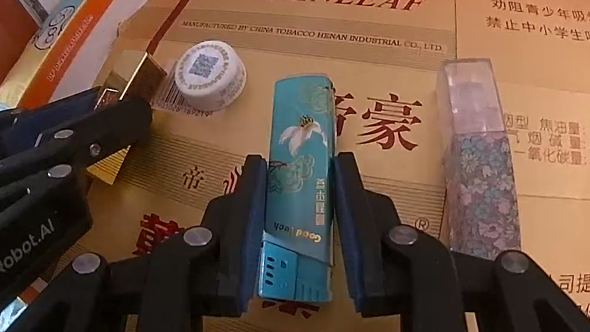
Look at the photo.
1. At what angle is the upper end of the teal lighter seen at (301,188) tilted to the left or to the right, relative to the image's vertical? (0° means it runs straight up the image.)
To the right by 2°.
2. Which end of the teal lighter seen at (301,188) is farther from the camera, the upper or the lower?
The upper end.
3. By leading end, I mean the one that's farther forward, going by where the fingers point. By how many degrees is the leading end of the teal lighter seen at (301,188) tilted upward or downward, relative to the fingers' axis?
Upward by 39°.
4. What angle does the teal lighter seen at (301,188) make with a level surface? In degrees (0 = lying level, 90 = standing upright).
1°.
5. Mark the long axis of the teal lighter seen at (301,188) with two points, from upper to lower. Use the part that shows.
(305,74) and (296,301)
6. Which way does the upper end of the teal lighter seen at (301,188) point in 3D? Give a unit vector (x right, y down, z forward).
(0.05, -0.93, 0.36)
